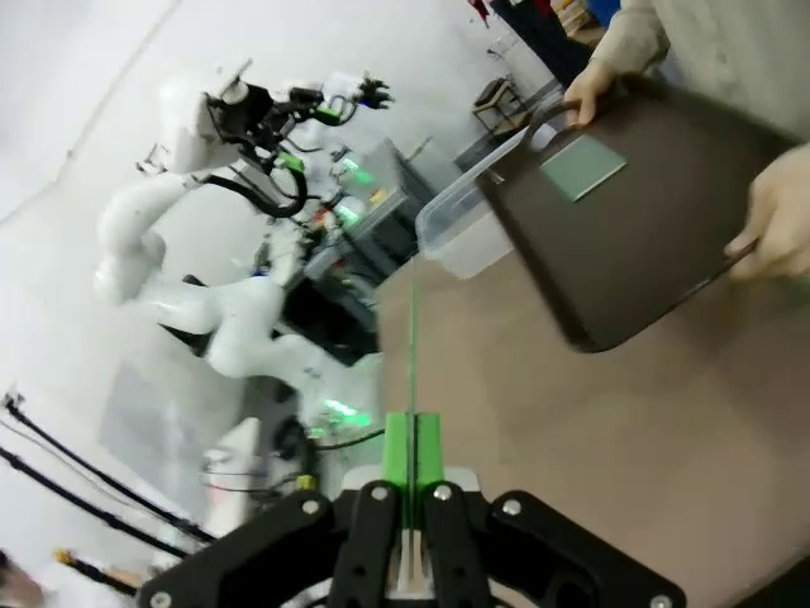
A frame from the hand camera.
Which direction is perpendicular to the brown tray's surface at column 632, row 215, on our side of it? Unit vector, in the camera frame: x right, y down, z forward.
[-0.61, -0.60, -0.52]
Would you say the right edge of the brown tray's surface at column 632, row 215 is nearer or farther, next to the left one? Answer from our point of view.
Nearer
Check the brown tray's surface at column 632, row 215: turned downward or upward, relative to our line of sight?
Up
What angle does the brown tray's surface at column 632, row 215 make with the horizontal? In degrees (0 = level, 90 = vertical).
4 degrees
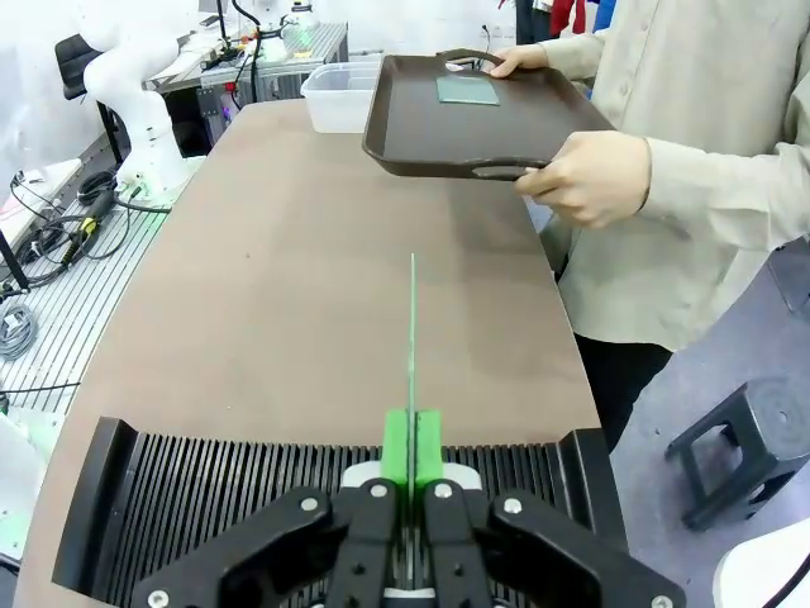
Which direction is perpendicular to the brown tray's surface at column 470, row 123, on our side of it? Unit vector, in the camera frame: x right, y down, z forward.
[-0.01, -0.67, -0.74]
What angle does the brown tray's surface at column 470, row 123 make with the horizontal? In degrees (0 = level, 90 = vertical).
2 degrees
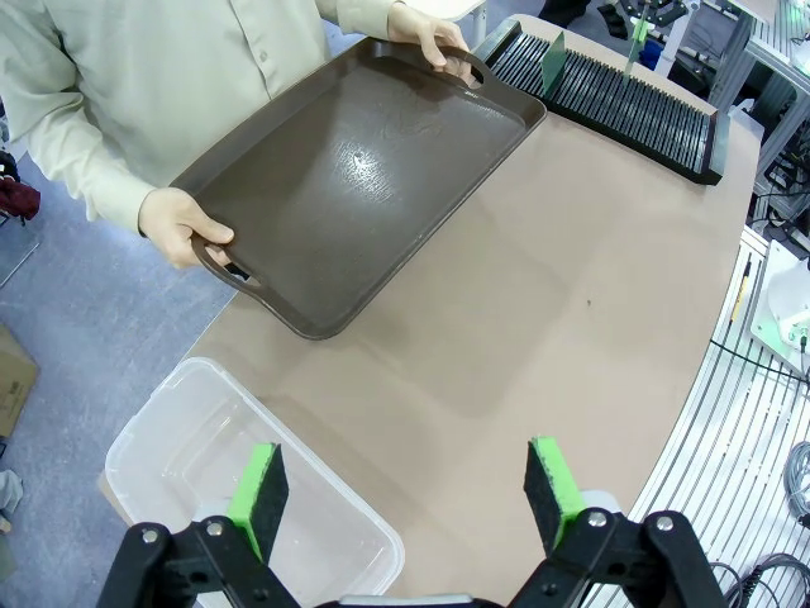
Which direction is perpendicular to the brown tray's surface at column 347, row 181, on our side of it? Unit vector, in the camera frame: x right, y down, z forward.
[-0.08, -0.41, -0.91]
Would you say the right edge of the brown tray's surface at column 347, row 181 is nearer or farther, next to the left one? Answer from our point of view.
Nearer
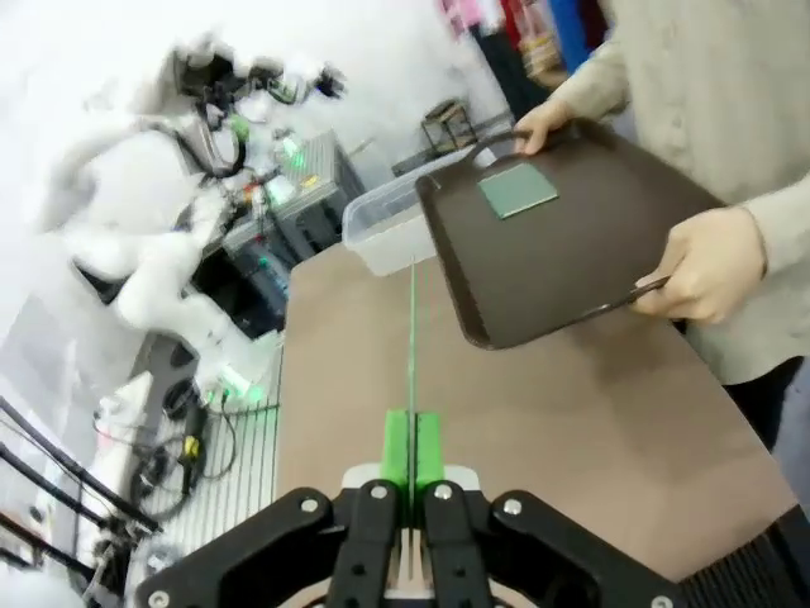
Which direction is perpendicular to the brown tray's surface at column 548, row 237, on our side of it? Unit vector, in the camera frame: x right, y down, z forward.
[-0.39, -0.70, -0.60]
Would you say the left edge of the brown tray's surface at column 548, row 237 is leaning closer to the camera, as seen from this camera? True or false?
False
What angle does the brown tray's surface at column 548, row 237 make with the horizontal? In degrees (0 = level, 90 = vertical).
1 degree
